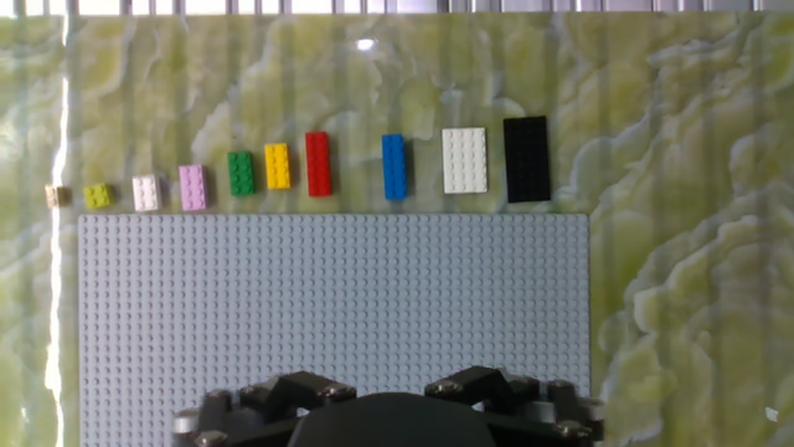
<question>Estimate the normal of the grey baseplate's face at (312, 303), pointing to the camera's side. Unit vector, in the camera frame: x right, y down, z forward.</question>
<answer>x=0.01, y=0.00, z=-1.00</answer>
